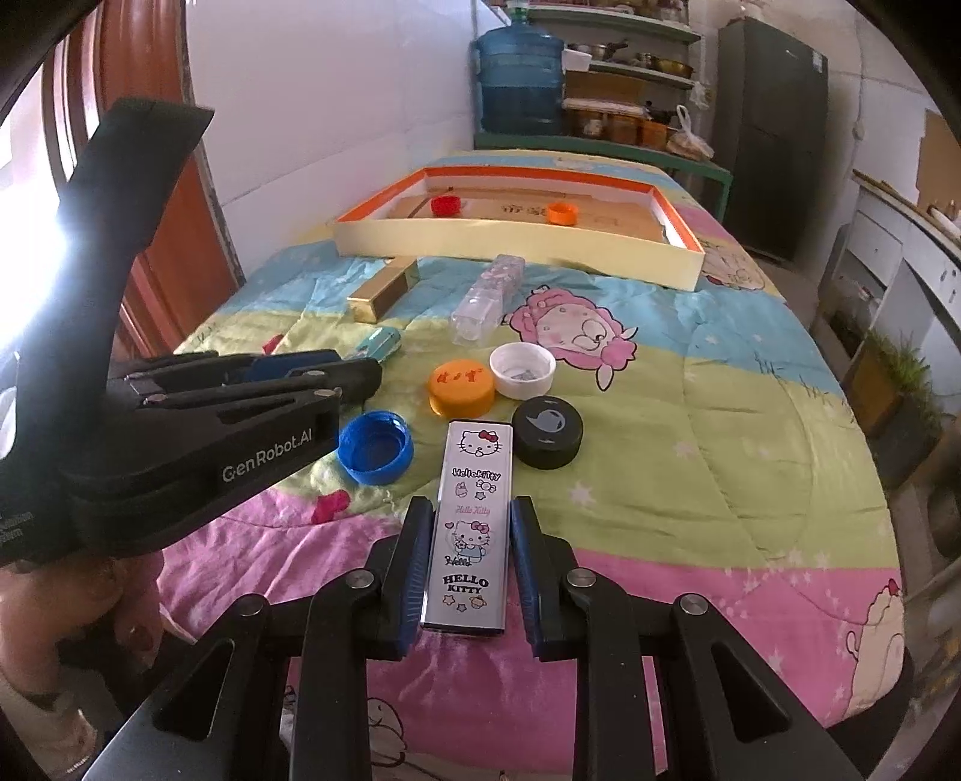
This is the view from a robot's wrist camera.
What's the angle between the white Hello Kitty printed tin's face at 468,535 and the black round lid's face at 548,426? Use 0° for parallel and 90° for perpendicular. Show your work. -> Normal (right, down, forward): [0.03, -0.68, -0.73]
Other normal: [-0.02, -0.68, -0.73]
Result: 2 degrees
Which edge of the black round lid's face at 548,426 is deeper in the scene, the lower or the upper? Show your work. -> Normal (right, down, forward): [-0.02, -0.68, -0.73]
Result: upper
